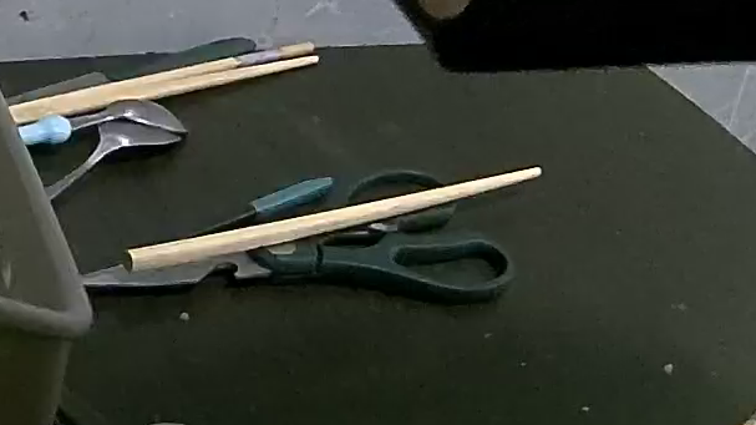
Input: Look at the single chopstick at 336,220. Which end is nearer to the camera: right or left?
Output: Left.
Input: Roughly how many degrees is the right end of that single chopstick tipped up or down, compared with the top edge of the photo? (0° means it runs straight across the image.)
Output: Up by 13°.
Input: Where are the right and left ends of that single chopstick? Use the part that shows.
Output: 542,171 and 126,264
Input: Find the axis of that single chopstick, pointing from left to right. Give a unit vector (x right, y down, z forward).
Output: x=0.73, y=-0.15, z=0.66
